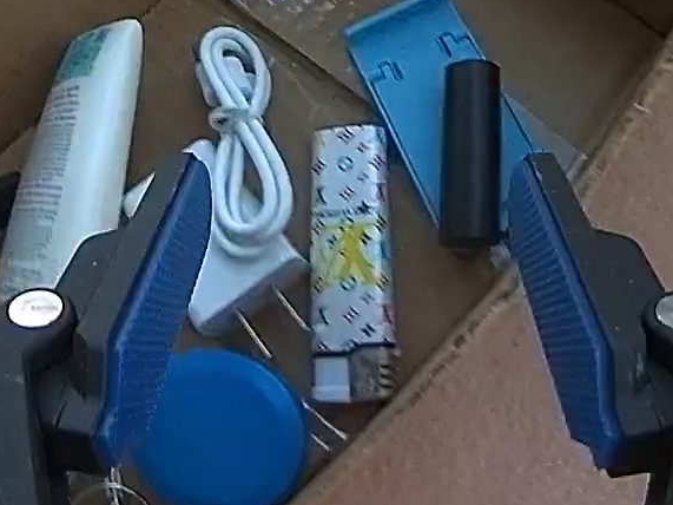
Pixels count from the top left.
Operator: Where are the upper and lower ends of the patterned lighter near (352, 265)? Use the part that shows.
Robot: (349, 125) and (355, 405)
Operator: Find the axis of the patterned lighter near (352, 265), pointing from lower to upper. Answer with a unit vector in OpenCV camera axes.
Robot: (-0.01, -0.98, 0.18)
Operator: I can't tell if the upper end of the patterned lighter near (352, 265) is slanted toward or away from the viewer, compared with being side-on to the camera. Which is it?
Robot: away from the viewer
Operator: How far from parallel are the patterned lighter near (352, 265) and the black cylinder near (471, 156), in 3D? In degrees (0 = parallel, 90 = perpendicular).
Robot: 8°
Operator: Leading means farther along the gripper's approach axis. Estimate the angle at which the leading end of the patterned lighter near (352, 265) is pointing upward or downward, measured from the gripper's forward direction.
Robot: 43° upward
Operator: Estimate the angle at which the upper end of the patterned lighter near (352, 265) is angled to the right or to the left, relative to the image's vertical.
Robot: 1° to the left
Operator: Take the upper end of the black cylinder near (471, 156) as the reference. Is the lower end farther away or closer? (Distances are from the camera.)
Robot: closer
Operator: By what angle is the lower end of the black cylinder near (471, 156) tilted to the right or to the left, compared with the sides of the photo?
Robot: 2° to the left
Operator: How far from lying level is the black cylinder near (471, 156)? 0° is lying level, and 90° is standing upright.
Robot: 6°
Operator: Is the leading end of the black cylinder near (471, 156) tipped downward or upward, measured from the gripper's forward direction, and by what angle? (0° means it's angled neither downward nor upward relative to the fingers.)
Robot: 49° upward
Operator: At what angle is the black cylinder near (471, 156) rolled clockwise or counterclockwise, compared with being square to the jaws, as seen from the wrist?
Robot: 5° clockwise
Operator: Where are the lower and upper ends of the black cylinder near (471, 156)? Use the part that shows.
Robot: (467, 254) and (473, 58)
